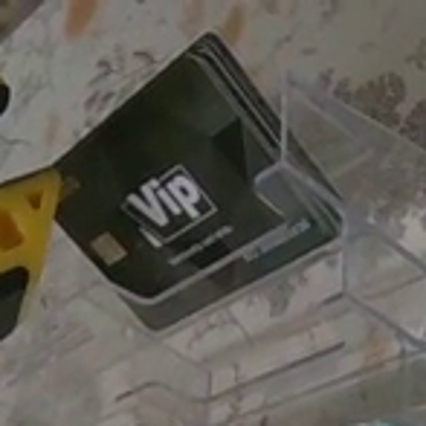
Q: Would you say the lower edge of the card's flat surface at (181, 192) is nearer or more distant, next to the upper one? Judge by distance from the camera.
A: More distant
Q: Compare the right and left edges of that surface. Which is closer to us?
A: The right edge
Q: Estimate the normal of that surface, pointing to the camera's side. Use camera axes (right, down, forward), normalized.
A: [-0.39, 0.63, -0.68]
